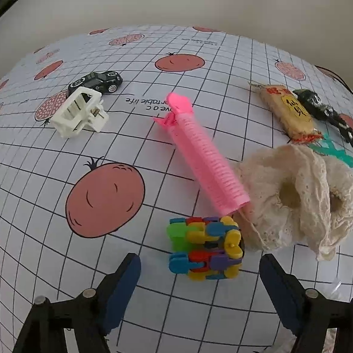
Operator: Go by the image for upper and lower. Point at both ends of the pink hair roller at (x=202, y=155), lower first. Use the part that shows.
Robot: (x=237, y=216) and (x=164, y=96)
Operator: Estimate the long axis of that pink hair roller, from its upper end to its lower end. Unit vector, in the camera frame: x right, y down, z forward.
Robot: (0.42, 0.81, -0.41)
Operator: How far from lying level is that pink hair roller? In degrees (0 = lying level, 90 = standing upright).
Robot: 1 degree
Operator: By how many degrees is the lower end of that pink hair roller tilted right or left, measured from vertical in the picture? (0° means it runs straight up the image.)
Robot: right by 32 degrees
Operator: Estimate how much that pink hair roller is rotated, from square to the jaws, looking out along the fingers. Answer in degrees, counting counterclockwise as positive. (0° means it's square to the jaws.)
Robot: 31
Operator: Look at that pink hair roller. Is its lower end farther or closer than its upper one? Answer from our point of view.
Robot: closer
